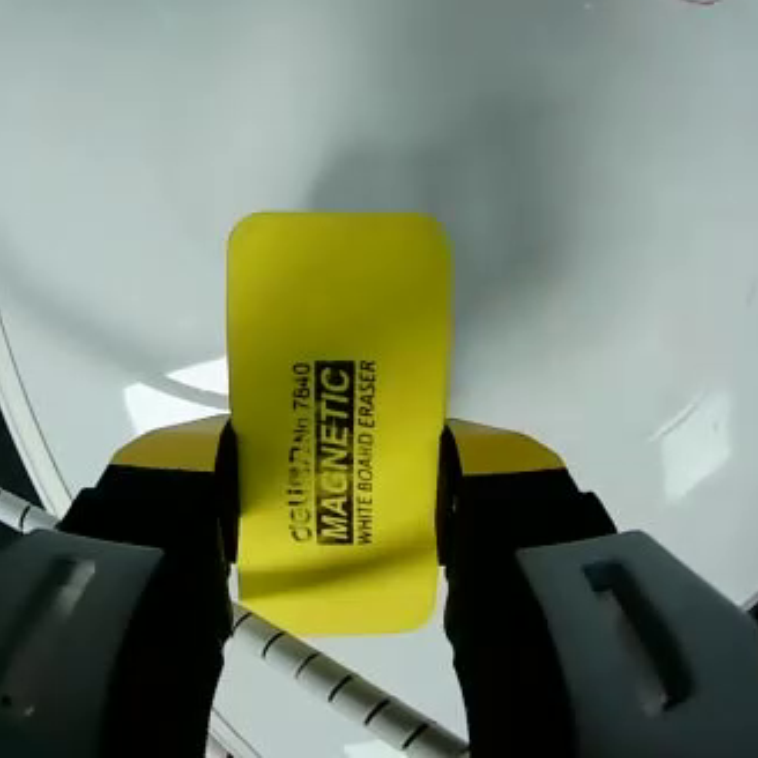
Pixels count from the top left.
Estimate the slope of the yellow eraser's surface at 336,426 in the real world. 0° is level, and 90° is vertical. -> 4°
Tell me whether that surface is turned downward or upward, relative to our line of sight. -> down
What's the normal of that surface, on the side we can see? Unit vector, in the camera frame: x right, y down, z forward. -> (0.08, 0.21, -0.97)
